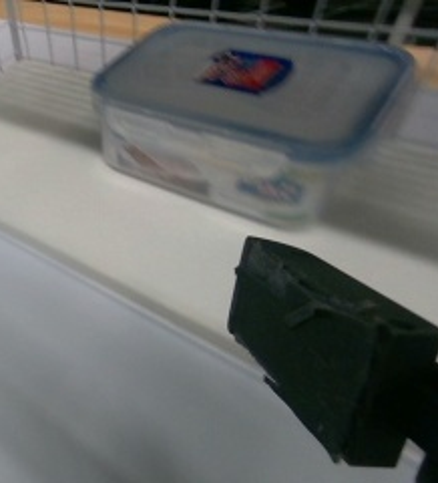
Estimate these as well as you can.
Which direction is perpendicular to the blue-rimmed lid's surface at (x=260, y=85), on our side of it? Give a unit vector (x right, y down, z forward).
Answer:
[0.13, -0.66, -0.74]
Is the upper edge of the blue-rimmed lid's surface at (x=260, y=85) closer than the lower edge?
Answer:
No.
